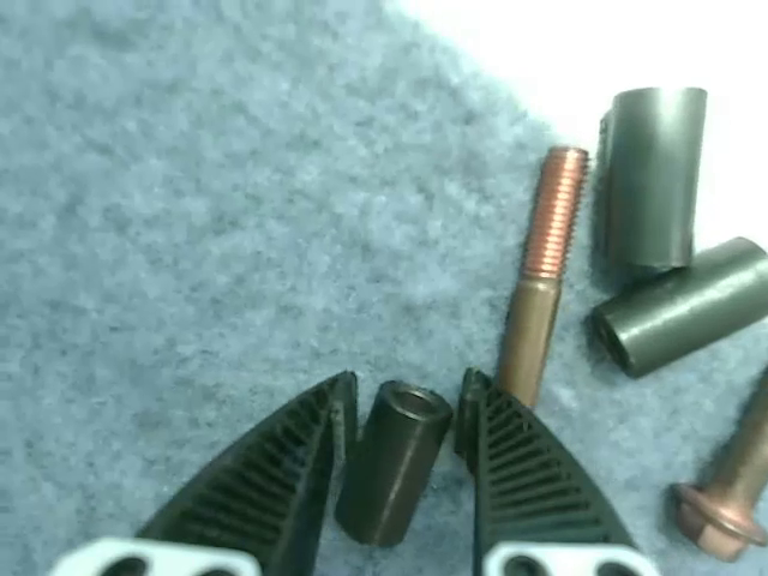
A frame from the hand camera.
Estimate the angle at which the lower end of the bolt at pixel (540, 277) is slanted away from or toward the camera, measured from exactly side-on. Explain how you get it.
Ends: lower (515, 403); upper (568, 147)
Axis, upper to lower (right, down, forward): (-0.16, 0.98, 0.14)
Result: Away by 4 degrees.
